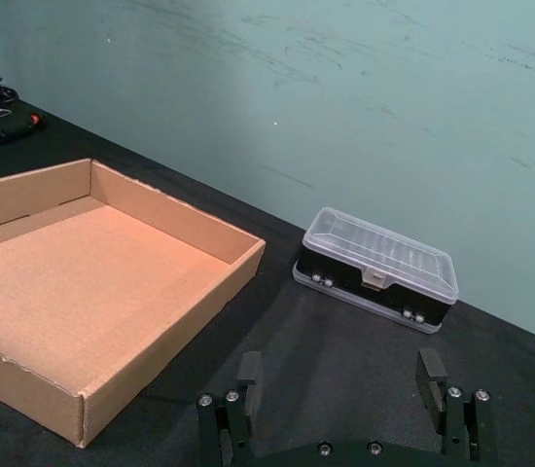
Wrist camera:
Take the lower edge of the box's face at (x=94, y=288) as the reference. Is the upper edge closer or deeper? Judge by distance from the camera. deeper
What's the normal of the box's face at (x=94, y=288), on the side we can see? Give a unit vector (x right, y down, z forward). [0.26, -0.84, -0.48]
